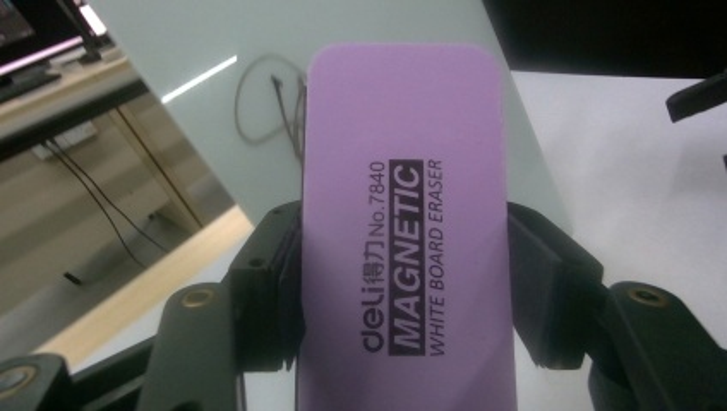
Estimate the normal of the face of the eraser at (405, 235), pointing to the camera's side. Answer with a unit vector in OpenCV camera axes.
x=0.02, y=-0.10, z=-0.99
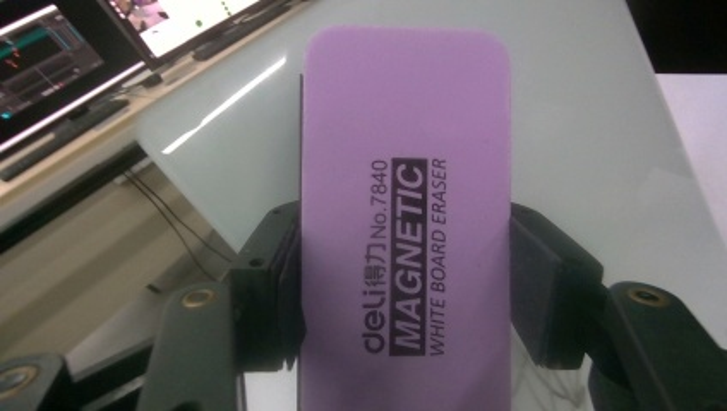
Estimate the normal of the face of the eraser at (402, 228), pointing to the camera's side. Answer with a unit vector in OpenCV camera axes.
x=0.05, y=0.01, z=-1.00
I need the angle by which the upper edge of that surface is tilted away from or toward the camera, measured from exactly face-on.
4 degrees toward
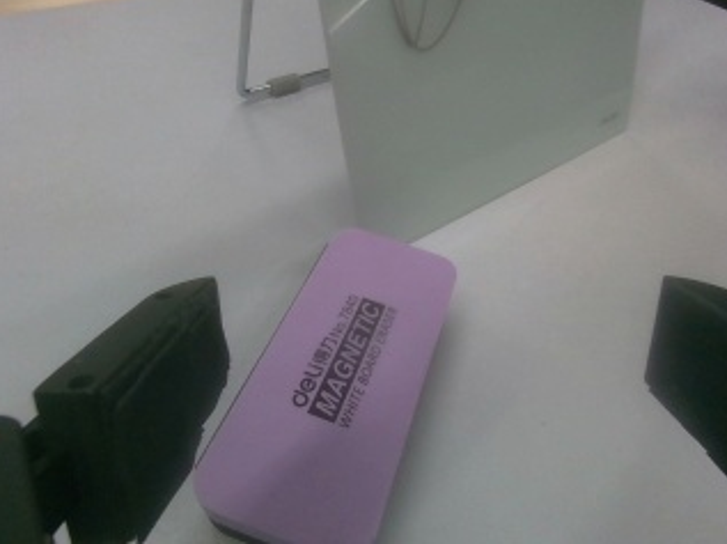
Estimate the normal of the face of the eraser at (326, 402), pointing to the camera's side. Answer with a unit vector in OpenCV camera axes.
x=0.10, y=-0.66, z=-0.75
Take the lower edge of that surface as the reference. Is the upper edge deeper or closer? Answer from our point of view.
Deeper
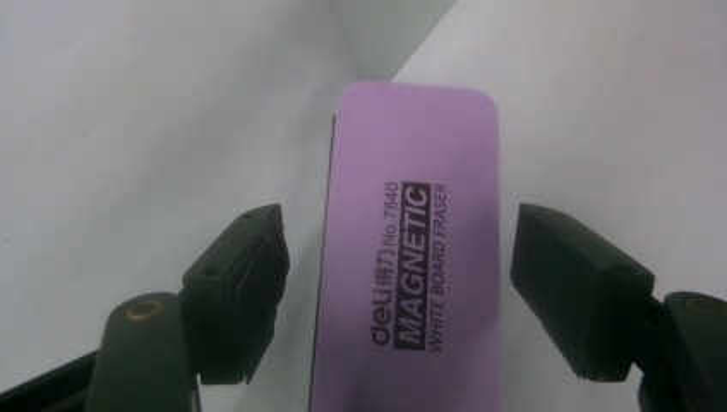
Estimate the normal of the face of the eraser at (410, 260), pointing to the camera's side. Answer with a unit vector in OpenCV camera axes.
x=0.04, y=-0.23, z=-0.97
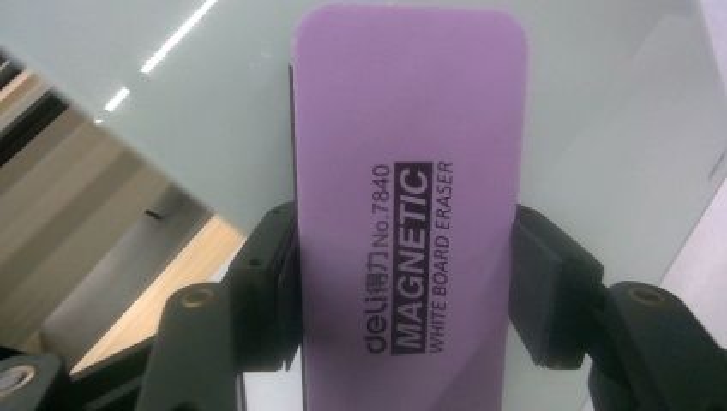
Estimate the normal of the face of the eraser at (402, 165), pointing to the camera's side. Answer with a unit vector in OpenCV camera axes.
x=0.05, y=0.17, z=-0.98
